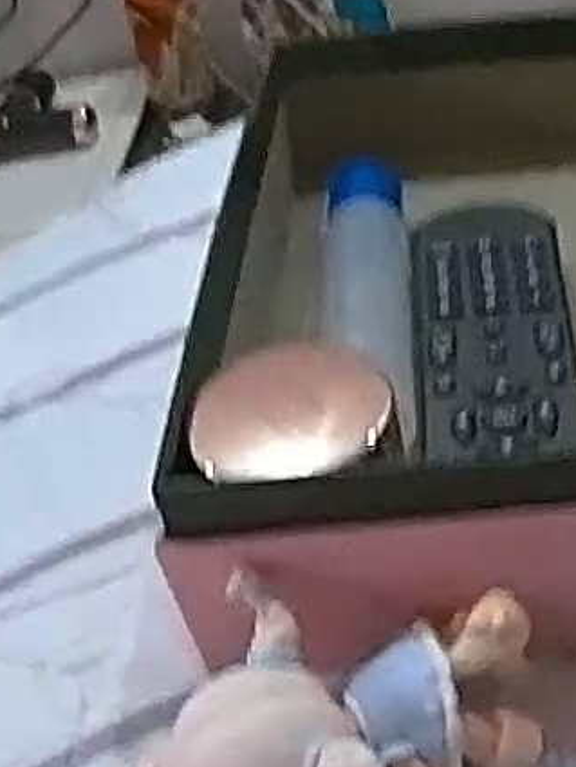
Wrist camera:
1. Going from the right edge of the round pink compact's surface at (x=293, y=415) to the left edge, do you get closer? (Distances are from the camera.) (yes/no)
no
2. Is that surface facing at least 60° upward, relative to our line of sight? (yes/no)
no
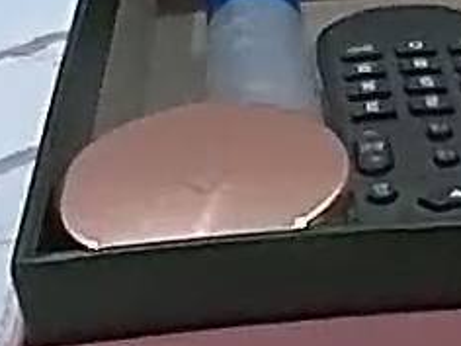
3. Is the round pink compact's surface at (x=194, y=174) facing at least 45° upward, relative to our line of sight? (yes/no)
yes
